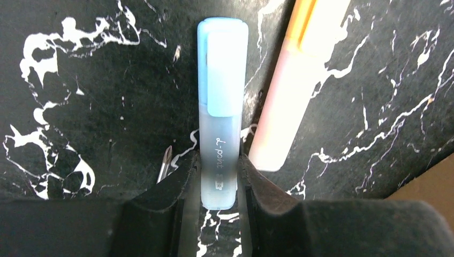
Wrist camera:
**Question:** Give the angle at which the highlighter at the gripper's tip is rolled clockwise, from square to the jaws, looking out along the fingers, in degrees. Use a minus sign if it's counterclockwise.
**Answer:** 3

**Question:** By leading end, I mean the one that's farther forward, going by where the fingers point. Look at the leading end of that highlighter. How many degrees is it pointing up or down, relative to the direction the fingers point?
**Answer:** Up by 70°.

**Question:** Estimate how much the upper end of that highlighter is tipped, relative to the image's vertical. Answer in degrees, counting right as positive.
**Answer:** 3

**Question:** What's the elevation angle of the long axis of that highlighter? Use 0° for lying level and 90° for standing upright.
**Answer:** 1°.

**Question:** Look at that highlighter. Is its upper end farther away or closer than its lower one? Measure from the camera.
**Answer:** Closer.

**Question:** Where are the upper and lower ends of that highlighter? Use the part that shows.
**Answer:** (226,17) and (215,209)

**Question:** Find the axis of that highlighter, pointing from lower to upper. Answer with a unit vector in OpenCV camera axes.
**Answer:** x=0.06, y=-0.86, z=-0.50

